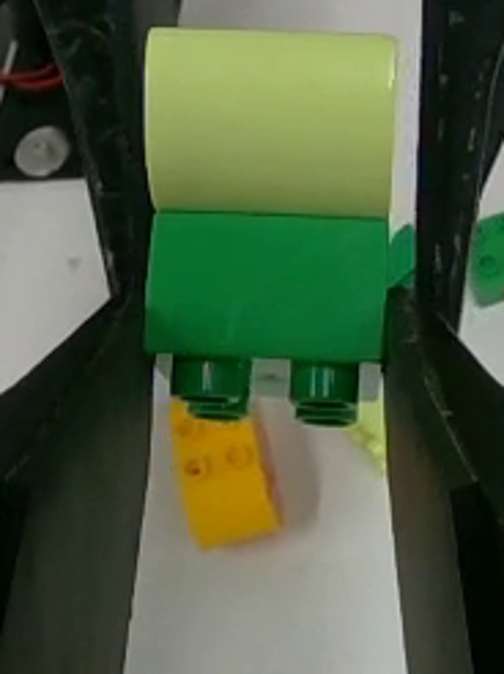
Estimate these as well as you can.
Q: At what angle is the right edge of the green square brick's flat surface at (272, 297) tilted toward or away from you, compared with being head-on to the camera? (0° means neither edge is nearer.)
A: 4° toward.
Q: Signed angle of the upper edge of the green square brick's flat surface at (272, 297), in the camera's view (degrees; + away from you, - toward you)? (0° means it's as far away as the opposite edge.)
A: 7
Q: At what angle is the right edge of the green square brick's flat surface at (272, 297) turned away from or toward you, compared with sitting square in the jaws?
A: 2° toward.
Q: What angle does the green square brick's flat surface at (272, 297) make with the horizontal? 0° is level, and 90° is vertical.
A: 22°.
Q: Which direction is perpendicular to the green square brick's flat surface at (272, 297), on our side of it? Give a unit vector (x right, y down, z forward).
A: (-0.09, -0.09, -0.99)
